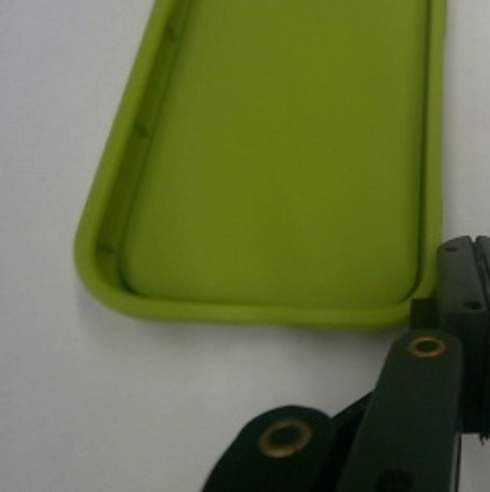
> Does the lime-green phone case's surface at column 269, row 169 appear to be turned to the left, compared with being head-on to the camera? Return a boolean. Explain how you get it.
Normal (right, down, forward): (-0.25, -0.36, -0.90)
Result: True
